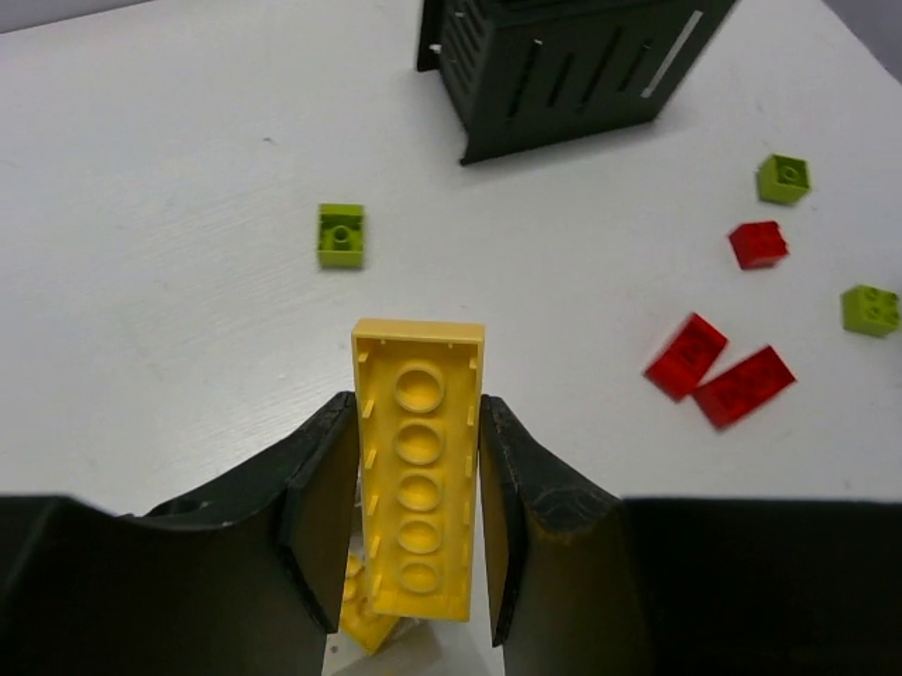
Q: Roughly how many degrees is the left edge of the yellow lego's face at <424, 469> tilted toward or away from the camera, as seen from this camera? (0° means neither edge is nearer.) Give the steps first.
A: Normal (right, down, forward): (-0.04, 0.39, -0.92)
Result: 5° away from the camera
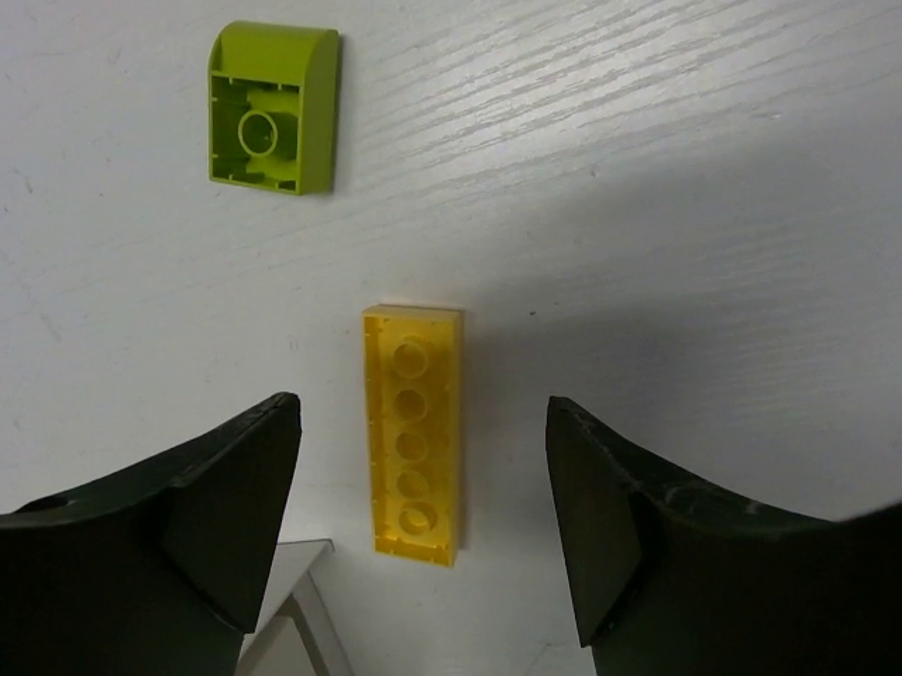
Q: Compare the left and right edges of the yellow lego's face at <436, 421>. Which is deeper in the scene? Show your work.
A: Normal (right, down, forward): (-0.29, 0.32, -0.90)
Result: The left edge
